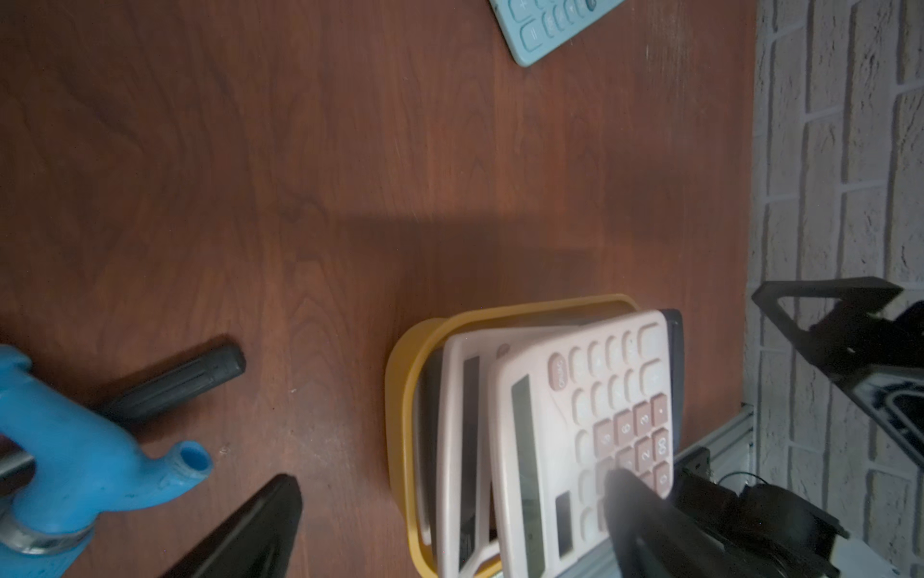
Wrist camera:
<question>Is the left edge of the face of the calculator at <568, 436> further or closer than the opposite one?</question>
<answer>closer</answer>
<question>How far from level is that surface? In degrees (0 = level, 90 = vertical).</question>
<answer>3°</answer>
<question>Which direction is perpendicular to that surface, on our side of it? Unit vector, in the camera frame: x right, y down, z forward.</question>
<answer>x=0.52, y=-0.01, z=-0.85</answer>
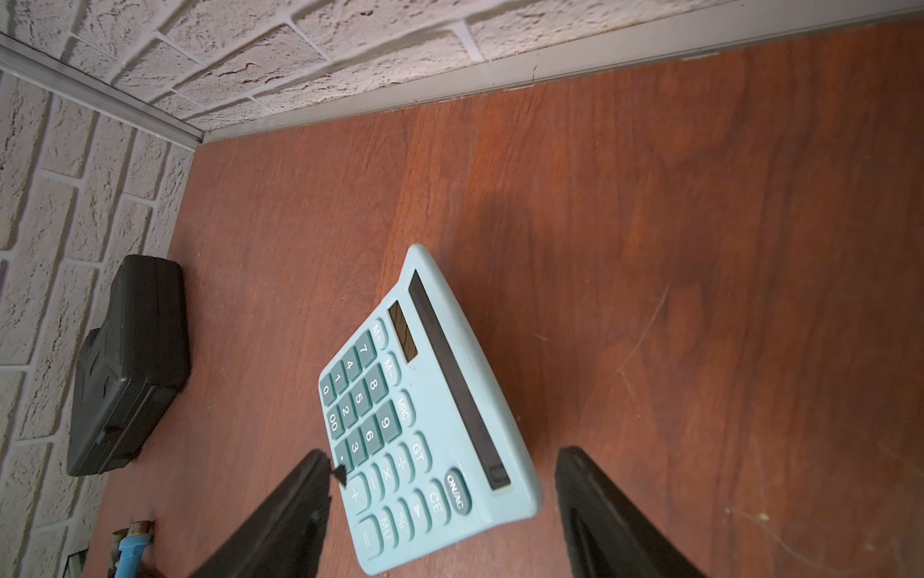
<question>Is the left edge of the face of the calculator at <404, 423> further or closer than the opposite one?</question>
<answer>further</answer>
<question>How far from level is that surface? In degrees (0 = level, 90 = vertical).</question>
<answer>6°</answer>
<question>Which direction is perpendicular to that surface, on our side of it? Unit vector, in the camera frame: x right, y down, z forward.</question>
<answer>x=-0.58, y=-0.09, z=-0.81</answer>
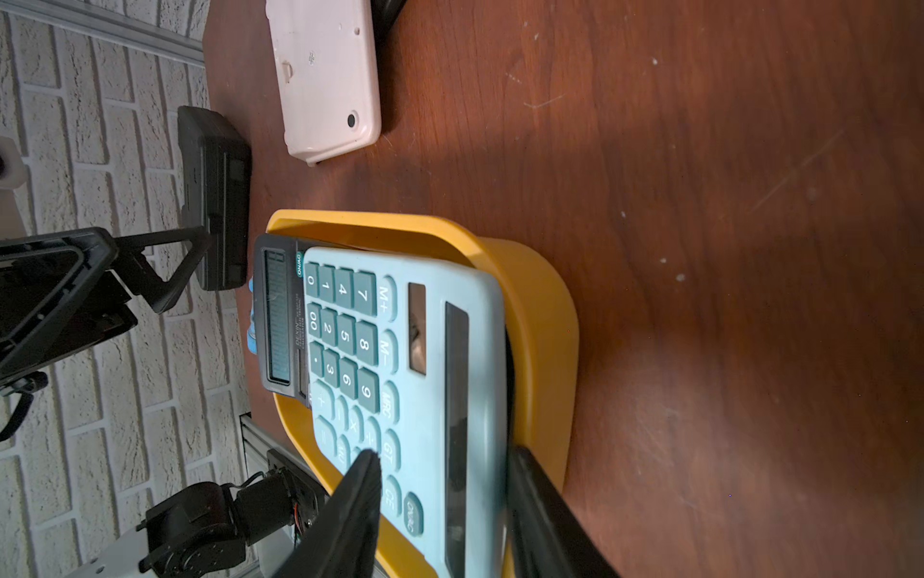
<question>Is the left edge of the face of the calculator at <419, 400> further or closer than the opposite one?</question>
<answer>further</answer>
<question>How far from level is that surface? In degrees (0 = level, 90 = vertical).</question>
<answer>4°</answer>
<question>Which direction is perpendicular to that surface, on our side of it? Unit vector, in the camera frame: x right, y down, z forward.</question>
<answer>x=-0.69, y=0.04, z=-0.73</answer>
